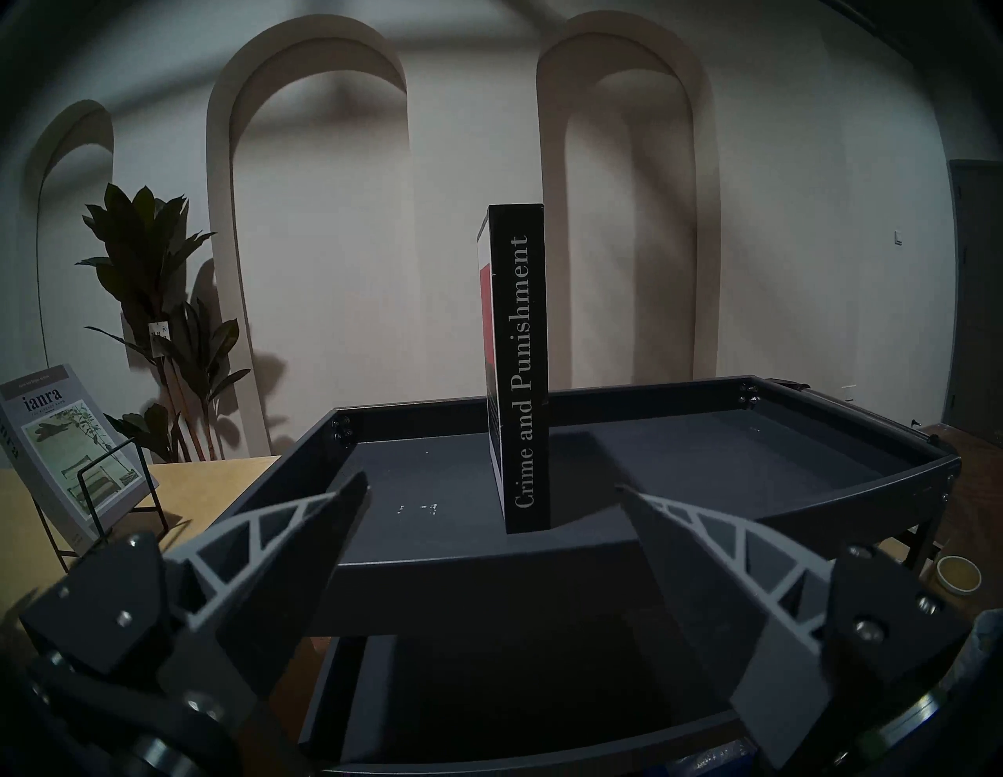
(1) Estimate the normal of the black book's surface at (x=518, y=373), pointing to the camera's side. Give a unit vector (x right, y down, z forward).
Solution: [0.06, 0.25, -0.97]
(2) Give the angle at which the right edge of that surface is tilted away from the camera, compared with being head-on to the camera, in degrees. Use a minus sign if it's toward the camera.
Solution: 6
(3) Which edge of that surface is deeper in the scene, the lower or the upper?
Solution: lower
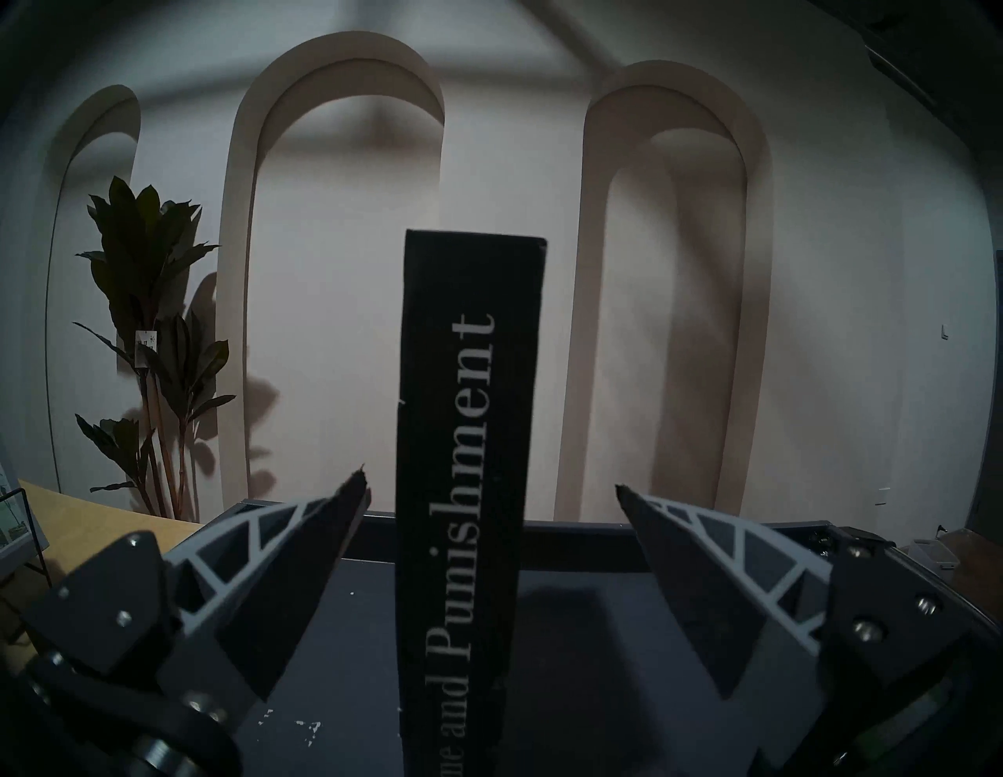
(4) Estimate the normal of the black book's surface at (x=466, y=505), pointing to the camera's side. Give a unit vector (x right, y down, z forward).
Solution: [0.01, 0.15, -0.99]
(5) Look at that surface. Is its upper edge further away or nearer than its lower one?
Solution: nearer
